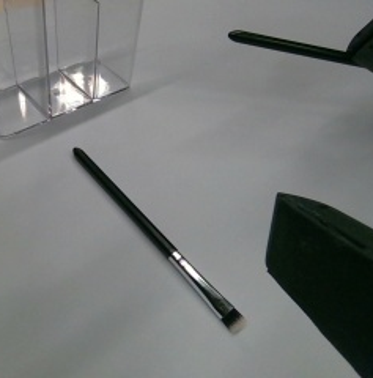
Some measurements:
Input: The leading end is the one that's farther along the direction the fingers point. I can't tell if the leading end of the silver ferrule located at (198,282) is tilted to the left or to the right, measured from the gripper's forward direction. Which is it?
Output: left
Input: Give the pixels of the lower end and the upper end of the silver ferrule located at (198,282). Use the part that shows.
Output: (227,313) and (171,253)
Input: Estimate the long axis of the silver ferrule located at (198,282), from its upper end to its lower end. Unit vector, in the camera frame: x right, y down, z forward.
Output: (0.69, 0.66, -0.30)
